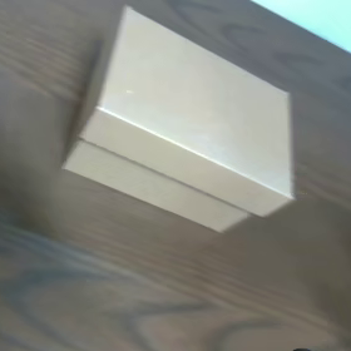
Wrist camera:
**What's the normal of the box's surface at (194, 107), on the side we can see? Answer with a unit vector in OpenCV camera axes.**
x=0.52, y=-0.46, z=-0.72

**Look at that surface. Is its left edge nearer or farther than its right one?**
nearer

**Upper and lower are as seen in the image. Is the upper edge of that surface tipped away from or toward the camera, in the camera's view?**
away from the camera

